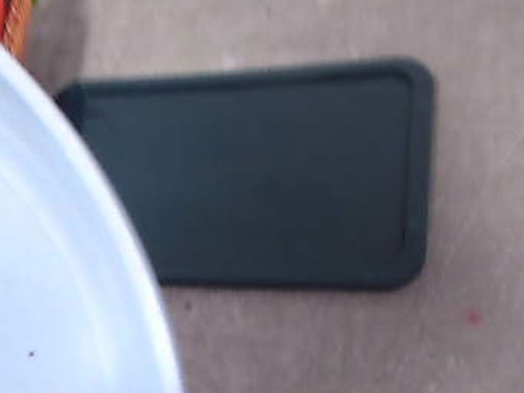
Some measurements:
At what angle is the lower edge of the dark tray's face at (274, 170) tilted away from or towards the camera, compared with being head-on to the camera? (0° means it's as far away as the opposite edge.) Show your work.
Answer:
Normal (right, down, forward): x=-0.17, y=-0.53, z=-0.83
Result: Towards the camera by 34°
